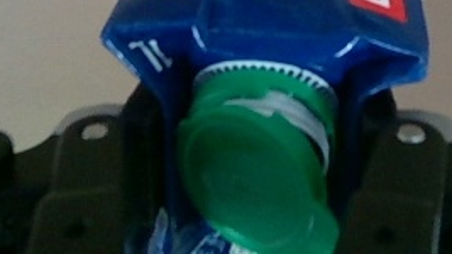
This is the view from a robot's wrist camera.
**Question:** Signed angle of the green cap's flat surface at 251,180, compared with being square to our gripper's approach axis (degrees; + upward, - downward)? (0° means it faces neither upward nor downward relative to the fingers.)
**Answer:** -13

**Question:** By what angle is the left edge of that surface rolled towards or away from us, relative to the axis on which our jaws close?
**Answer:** 12° away

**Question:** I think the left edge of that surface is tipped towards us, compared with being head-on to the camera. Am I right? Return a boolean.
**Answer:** False

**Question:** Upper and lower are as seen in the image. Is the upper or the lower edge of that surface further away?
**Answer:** Lower

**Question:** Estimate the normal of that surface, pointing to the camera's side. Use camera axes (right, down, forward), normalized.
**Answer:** [-0.31, 0.63, -0.71]

